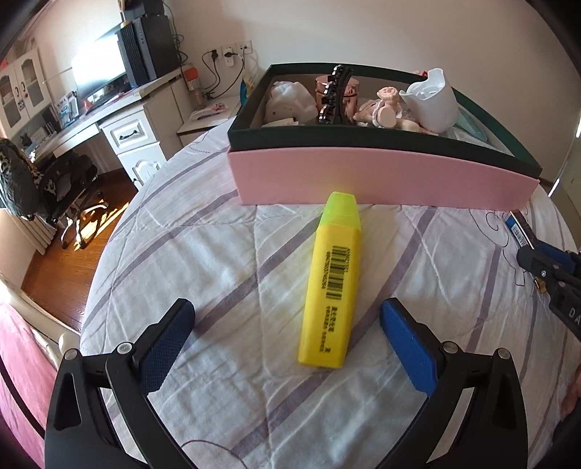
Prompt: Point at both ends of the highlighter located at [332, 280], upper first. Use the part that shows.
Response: [342, 192] and [316, 367]

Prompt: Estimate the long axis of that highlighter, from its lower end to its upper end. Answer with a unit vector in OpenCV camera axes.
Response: (0.20, -0.85, 0.49)

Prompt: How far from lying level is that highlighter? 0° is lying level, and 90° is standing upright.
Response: 7 degrees

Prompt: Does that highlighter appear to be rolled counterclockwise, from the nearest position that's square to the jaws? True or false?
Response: false

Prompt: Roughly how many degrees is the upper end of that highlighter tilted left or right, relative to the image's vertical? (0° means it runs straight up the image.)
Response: 8 degrees right

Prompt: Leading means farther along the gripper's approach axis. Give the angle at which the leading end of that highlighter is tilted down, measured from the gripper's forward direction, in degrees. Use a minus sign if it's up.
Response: -46

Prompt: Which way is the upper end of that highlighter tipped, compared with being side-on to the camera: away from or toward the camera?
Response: away from the camera

